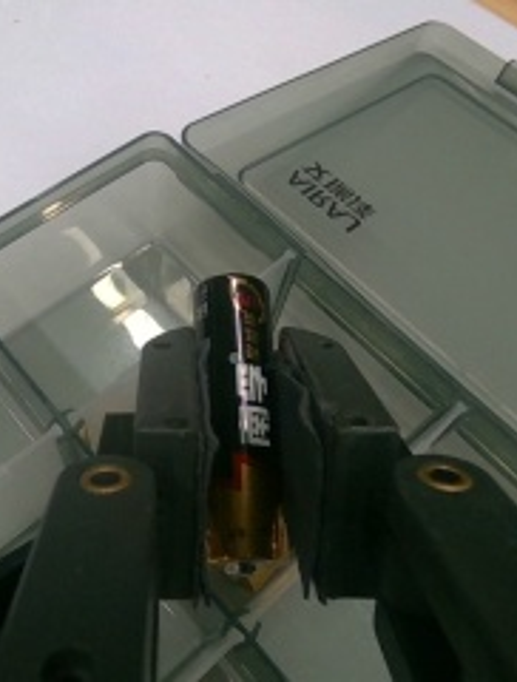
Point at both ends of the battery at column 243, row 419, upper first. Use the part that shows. column 234, row 273 and column 251, row 572
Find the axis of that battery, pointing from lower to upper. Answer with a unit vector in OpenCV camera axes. (-0.06, -0.86, 0.50)
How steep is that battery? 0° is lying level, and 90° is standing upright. 2°
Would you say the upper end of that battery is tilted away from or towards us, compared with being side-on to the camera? away
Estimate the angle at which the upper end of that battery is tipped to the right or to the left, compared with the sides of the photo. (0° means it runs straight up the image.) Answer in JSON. {"direction": "left", "degrees": 3}
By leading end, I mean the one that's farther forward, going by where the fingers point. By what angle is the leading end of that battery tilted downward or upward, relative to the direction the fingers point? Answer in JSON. {"direction": "up", "degrees": 42}
